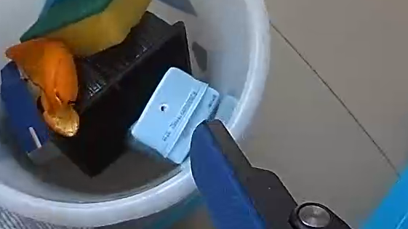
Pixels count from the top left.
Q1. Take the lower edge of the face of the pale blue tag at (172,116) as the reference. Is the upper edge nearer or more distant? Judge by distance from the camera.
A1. More distant

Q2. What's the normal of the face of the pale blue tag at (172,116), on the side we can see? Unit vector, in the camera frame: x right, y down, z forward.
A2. (0.15, -0.18, -0.97)

